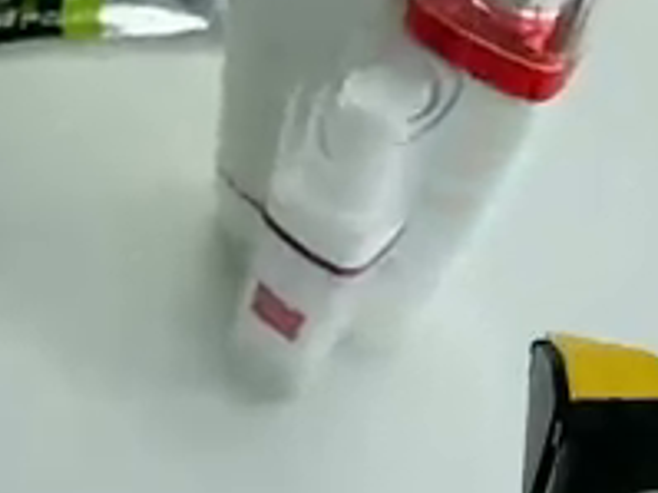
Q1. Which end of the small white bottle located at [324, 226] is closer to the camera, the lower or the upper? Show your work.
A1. Ends: upper [382, 60]; lower [255, 388]
Axis, lower to upper (right, down, forward): [0.24, -0.59, -0.77]
Result: upper

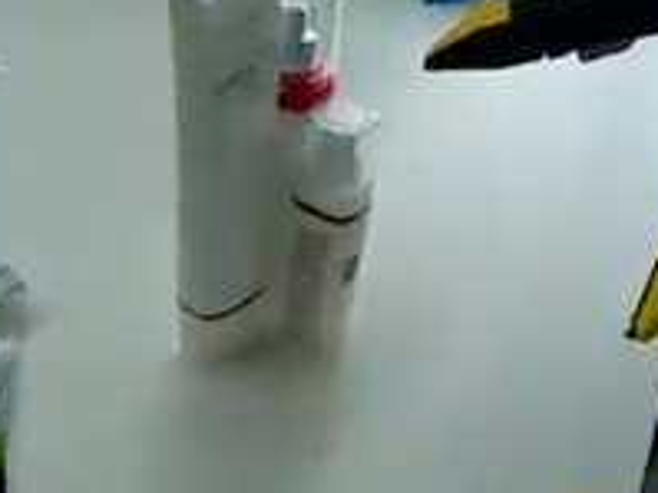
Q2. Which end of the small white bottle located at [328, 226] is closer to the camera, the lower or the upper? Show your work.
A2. Ends: upper [338, 103]; lower [314, 348]
Axis, lower to upper (right, down, forward): [0.09, -0.85, -0.53]
Result: upper

